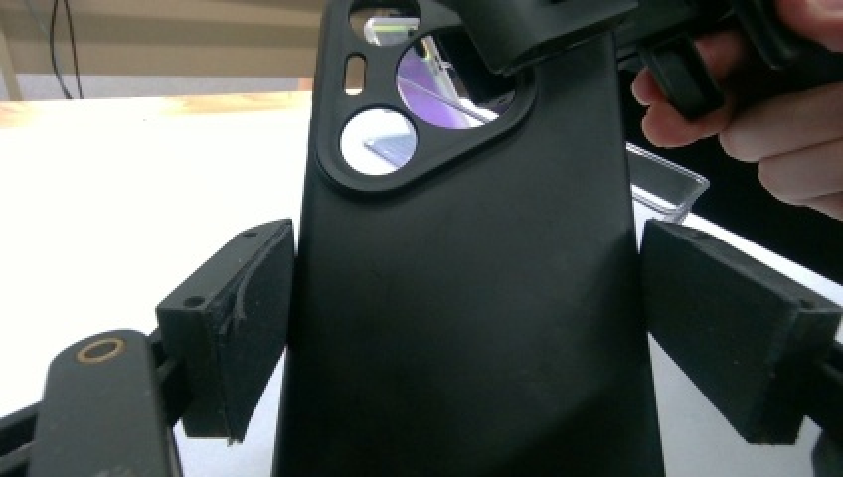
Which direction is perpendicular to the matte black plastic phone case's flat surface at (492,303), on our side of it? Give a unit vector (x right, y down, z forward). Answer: [-0.01, -0.30, -0.95]
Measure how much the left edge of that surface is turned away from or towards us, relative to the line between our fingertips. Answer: 0 deg
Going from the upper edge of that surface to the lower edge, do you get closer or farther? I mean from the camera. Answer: closer
